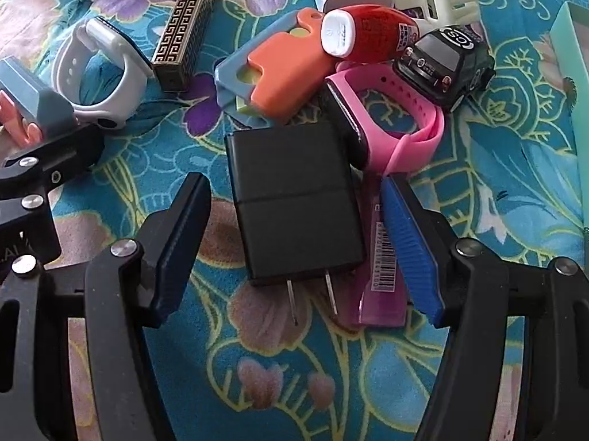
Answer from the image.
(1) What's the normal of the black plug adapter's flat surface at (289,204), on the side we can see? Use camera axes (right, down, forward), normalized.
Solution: x=0.00, y=-0.20, z=-0.98
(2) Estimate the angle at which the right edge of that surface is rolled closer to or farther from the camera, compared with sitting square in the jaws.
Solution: closer by 1°
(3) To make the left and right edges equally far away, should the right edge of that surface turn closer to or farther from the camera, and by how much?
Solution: turn it farther from the camera by 1°
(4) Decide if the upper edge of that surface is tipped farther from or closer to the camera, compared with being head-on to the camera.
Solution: farther
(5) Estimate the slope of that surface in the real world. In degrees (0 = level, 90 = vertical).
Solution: 6°
